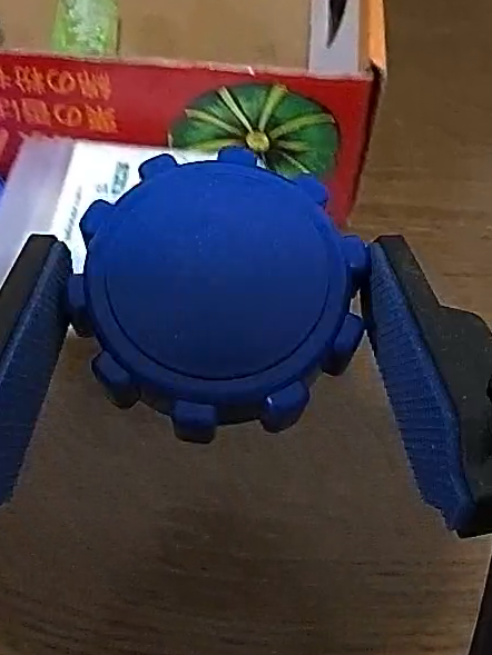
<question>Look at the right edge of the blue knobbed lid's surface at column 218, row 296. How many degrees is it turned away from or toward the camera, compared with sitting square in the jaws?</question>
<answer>Away from the camera by 1°.</answer>
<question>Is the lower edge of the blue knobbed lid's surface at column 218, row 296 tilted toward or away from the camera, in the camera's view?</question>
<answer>Toward the camera.</answer>
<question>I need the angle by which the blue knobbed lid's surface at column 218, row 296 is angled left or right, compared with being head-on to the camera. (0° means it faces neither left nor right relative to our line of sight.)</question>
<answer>Right by 2°.</answer>
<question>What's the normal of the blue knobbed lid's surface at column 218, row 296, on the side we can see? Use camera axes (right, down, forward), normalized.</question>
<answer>(0.06, -0.21, -0.98)</answer>
